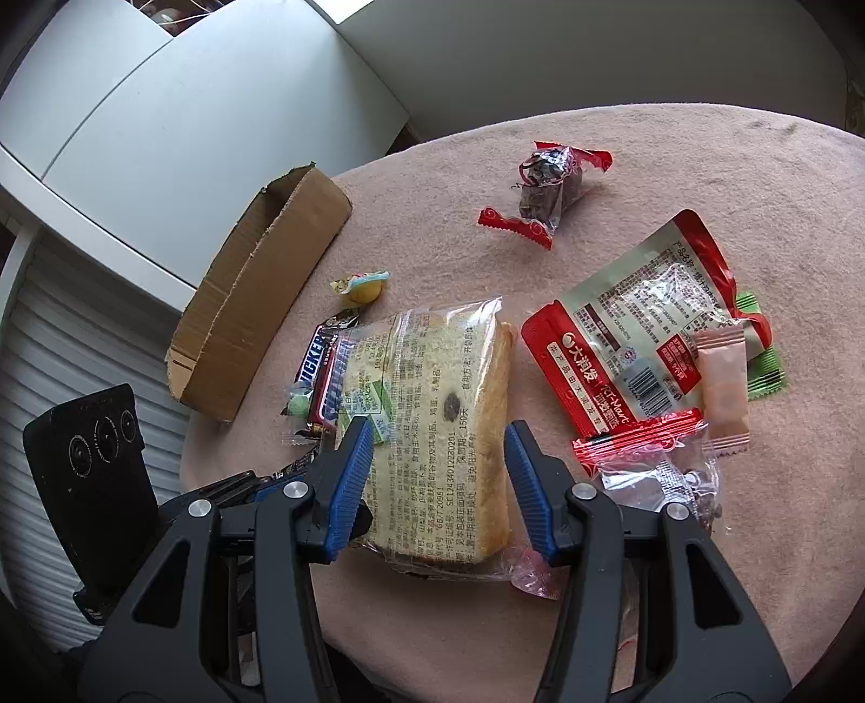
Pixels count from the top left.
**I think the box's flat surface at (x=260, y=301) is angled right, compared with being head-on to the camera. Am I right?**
yes

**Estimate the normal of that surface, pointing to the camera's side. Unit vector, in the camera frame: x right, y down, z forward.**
(0.78, 0.33, -0.53)

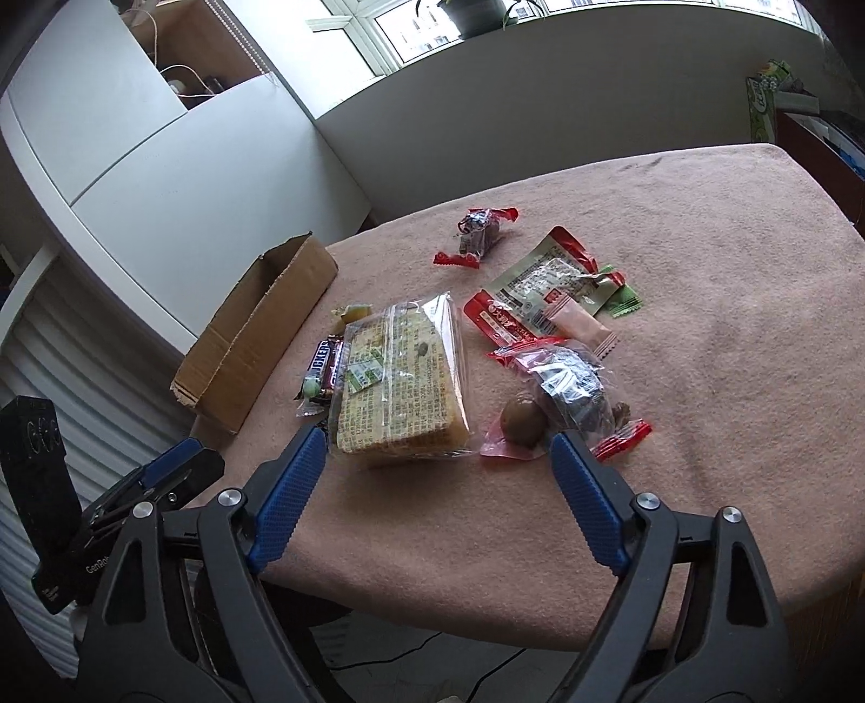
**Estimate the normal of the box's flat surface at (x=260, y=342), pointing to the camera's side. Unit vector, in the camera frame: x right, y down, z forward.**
(0.86, 0.14, -0.50)

